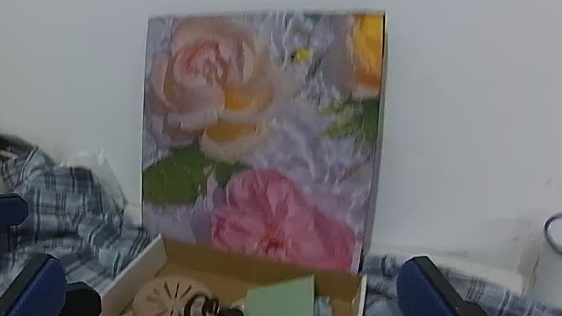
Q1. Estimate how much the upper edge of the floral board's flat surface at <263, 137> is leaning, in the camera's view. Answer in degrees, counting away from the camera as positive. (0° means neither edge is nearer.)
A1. -5

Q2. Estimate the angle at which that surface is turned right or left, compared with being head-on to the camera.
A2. 21 deg left

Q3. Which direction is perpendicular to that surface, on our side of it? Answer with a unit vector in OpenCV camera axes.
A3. x=-0.32, y=0.14, z=-0.94

